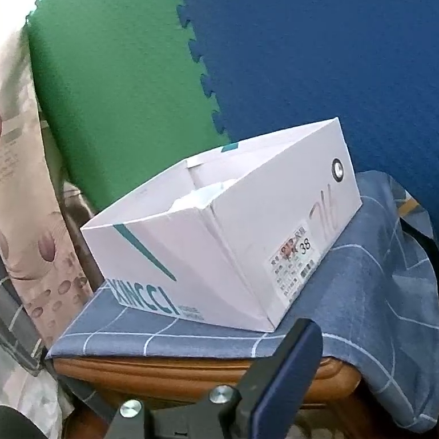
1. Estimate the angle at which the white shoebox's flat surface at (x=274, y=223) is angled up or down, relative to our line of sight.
9 deg up
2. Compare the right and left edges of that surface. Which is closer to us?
left
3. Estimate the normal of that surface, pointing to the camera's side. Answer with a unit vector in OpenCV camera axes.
[0.64, -0.10, -0.76]
